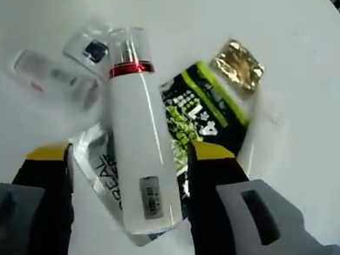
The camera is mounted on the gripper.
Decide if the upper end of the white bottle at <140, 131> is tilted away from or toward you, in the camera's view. Away.
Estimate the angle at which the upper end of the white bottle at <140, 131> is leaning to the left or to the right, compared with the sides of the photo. Left by 8 deg.
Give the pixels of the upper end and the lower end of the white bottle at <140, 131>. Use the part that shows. <125, 28> and <153, 233>
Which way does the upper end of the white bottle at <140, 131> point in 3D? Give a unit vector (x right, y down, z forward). (-0.19, -0.97, 0.17)
